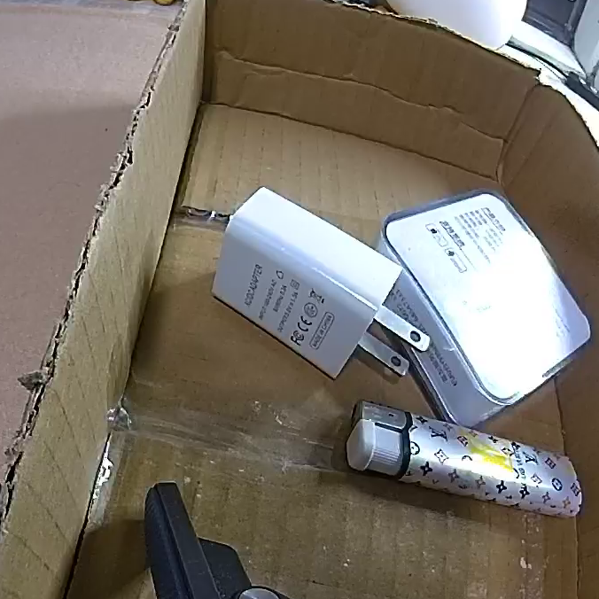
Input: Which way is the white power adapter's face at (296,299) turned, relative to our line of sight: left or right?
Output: left
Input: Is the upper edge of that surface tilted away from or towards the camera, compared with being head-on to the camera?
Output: towards the camera
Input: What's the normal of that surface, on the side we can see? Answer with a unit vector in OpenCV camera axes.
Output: x=-0.38, y=0.57, z=-0.72
